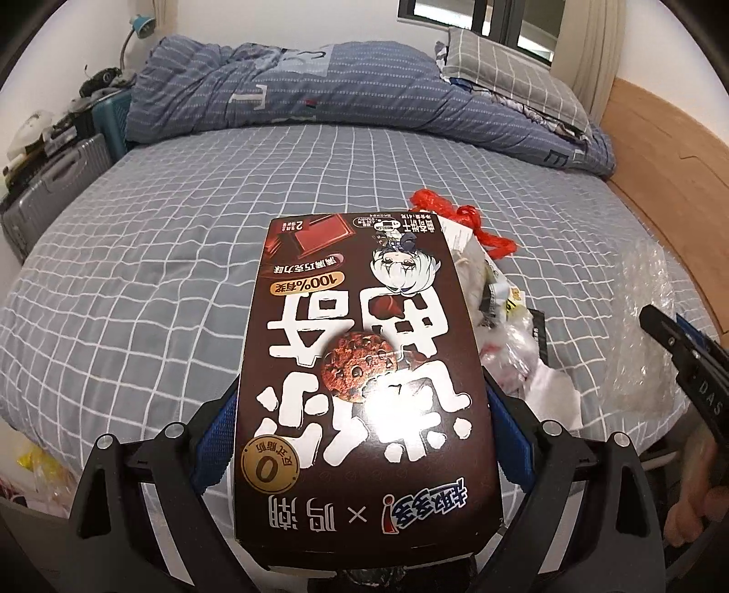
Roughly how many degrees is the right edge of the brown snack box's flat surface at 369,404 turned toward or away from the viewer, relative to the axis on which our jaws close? 1° toward the viewer
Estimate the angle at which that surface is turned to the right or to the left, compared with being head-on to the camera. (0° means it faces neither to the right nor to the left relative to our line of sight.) 2° to the right
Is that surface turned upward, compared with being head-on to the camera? Yep
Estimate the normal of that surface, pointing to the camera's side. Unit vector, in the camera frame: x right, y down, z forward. [0.01, -0.57, -0.82]
